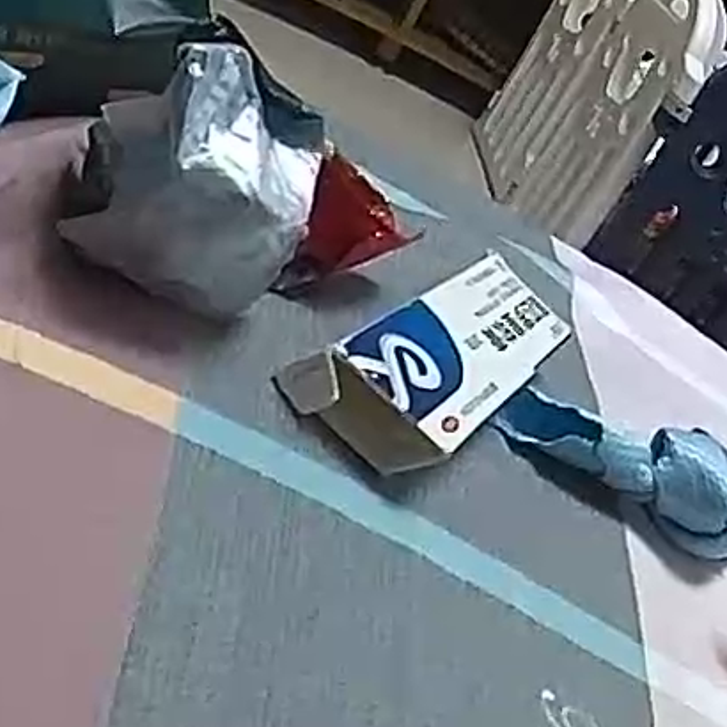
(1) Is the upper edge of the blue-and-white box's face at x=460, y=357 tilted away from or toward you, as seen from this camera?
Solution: away
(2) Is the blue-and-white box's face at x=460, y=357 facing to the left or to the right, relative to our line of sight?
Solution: right
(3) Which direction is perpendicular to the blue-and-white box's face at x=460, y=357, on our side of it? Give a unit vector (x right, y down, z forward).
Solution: x=0.54, y=-0.68, z=-0.50
